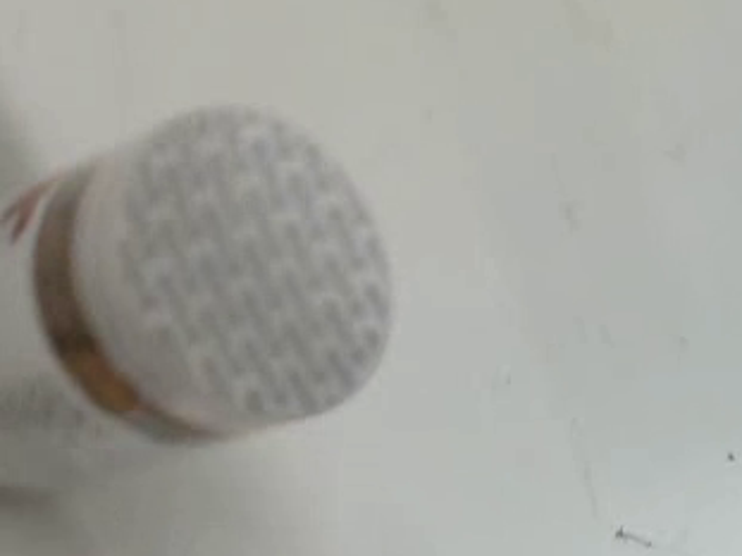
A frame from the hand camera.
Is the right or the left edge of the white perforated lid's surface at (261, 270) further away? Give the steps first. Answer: Normal (right, down, forward): (0.68, -0.19, -0.71)
Result: Right
